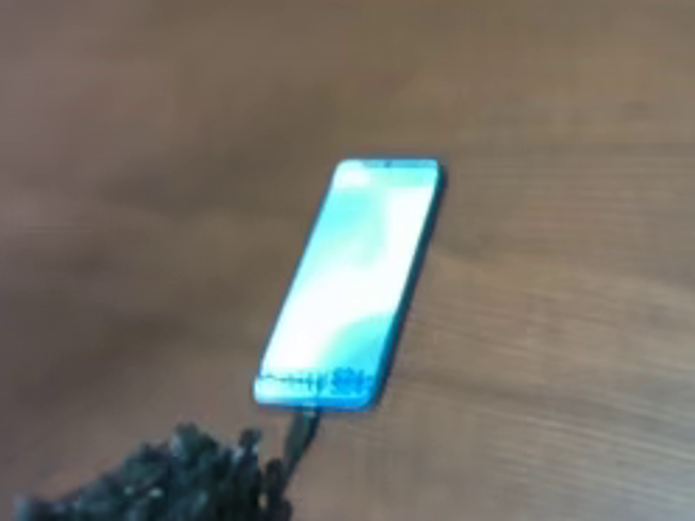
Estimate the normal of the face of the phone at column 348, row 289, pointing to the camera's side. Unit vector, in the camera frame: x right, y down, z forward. x=-0.45, y=-0.48, z=-0.75
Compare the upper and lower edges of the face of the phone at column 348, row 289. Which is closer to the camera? lower
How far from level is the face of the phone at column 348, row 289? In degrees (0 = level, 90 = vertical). 1 degree
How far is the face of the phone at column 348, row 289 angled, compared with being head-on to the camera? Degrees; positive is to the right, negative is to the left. -30
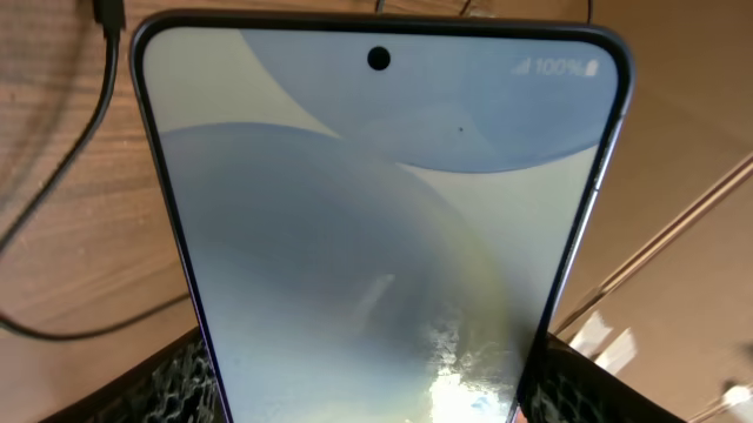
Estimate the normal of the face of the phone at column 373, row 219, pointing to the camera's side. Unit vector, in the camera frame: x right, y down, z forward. x=-0.04, y=0.46, z=-0.89
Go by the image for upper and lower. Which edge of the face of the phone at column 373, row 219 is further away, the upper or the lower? lower
